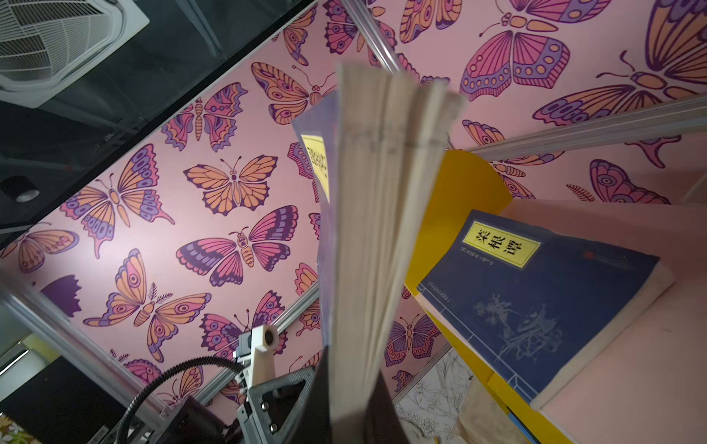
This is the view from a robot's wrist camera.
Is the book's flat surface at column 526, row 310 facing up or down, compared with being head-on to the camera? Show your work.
Normal (right, down, forward): x=-0.70, y=-0.66, z=-0.26
Result: Up
